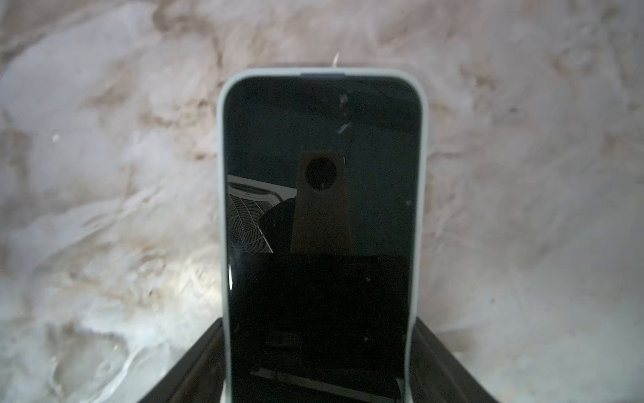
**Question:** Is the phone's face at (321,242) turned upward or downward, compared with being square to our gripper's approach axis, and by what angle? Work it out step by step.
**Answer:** Normal (right, down, forward): x=0.03, y=0.05, z=-1.00
Fingers: x=-0.03, y=-0.46, z=0.89
Result: 24° up

